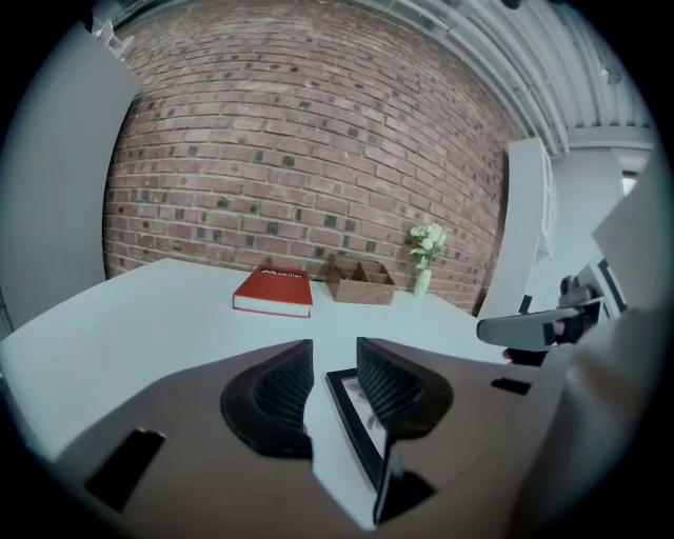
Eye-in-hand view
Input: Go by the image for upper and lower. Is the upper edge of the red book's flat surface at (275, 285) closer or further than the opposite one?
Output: Further
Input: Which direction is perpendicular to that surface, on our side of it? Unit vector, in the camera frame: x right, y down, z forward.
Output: x=0.22, y=-0.95, z=-0.24
